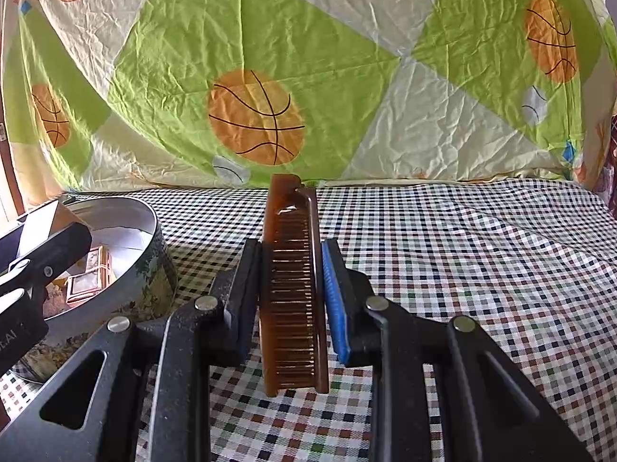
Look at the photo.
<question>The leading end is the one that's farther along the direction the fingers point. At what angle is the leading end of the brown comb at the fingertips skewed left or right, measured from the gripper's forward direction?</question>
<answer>Left by 1°</answer>
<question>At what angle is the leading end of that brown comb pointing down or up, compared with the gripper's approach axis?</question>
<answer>Up by 37°</answer>
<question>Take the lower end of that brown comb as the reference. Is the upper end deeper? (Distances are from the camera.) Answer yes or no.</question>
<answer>Yes</answer>
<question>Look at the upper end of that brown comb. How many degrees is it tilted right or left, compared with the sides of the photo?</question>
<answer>Left by 1°</answer>
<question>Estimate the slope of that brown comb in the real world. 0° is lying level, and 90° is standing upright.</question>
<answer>34°</answer>
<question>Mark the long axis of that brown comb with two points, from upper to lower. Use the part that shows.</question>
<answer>289,173 and 294,396</answer>
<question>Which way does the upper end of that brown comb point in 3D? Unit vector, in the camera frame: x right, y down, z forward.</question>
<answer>(-0.05, -0.89, 0.45)</answer>
